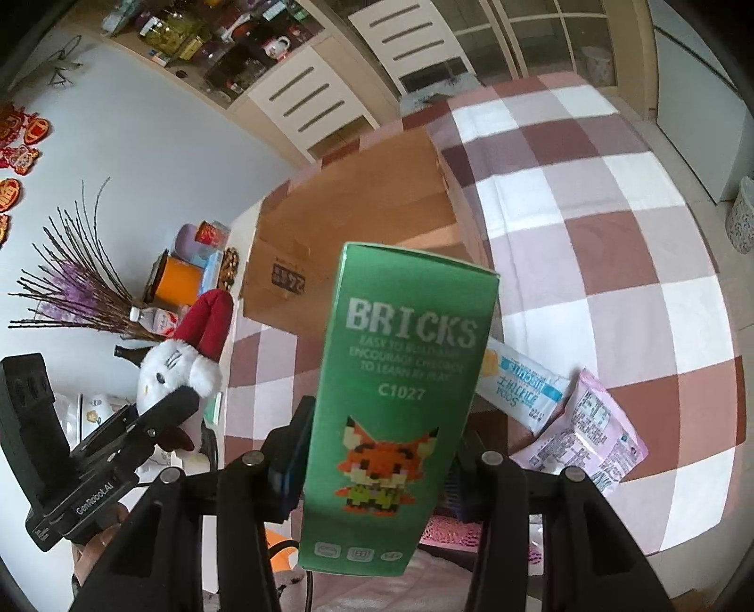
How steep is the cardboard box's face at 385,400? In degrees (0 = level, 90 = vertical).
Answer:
43 degrees
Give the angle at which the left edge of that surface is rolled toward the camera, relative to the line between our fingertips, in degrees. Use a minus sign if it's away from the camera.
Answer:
3
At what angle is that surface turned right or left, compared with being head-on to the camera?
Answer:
6 degrees right
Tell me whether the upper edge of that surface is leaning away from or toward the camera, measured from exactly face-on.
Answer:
toward the camera
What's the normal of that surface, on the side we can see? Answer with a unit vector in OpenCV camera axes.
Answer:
x=0.07, y=0.09, z=-0.99
